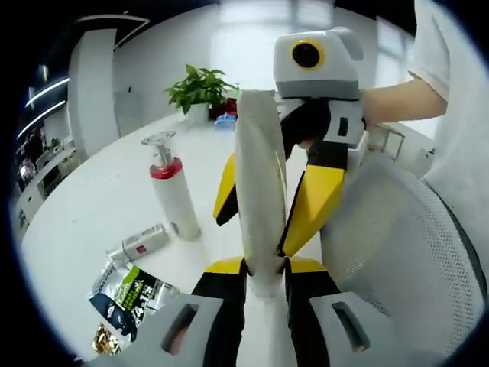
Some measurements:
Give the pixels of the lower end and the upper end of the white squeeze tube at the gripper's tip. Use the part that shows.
(265, 296) and (255, 89)
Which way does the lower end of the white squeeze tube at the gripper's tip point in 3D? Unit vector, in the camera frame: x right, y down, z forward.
[0.08, 0.94, 0.32]
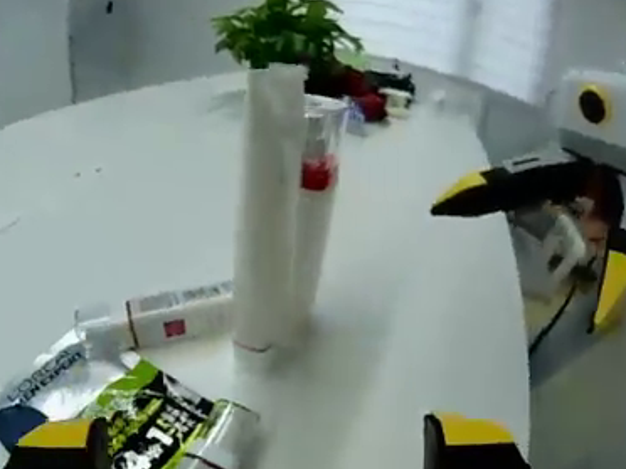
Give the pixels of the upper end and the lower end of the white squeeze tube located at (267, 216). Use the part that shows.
(277, 64) and (257, 369)
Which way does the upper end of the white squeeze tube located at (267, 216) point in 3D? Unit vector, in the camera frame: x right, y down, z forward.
[0.13, -0.84, -0.52]
